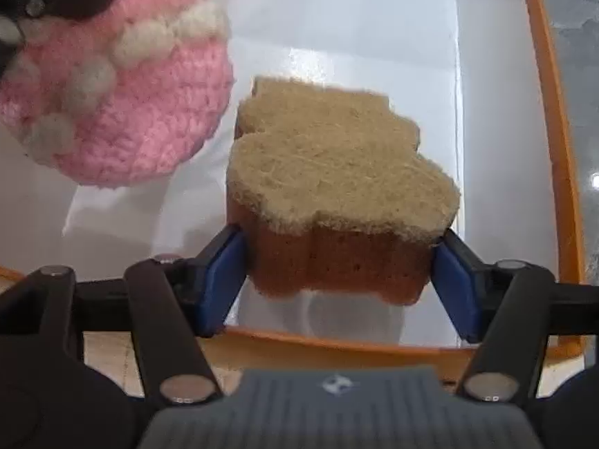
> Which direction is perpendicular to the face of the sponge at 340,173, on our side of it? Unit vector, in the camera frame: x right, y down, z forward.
x=0.04, y=-0.71, z=-0.71
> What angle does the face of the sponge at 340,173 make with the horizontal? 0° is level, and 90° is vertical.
23°
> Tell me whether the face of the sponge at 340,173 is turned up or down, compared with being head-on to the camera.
Up
